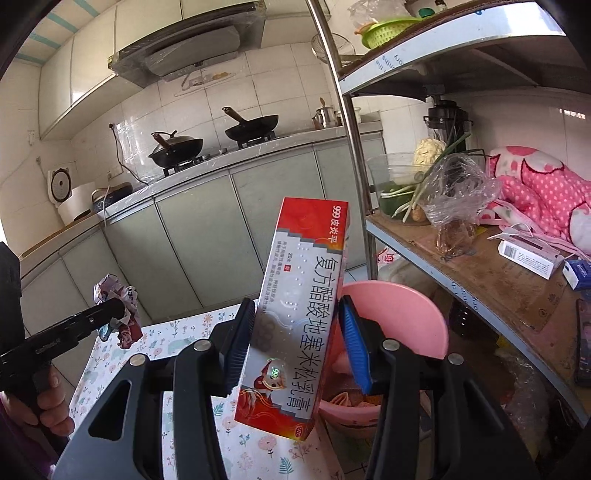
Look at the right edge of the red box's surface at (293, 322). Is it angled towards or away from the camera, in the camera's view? towards the camera
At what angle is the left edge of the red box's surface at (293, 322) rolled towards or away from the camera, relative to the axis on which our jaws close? away from the camera by 8 degrees
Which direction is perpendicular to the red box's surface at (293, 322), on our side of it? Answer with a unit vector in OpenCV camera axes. (-0.13, -0.42, -0.90)
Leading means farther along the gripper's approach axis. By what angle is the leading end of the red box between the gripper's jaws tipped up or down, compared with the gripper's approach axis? up by 52 degrees
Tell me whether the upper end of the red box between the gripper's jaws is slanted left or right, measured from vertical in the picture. right
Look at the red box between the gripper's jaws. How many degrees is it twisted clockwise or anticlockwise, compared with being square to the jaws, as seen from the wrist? clockwise by 14 degrees
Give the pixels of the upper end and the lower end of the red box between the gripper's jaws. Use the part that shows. (317, 196) and (269, 436)
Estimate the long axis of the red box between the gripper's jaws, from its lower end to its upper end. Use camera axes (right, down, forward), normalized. (0.19, -0.90, 0.39)
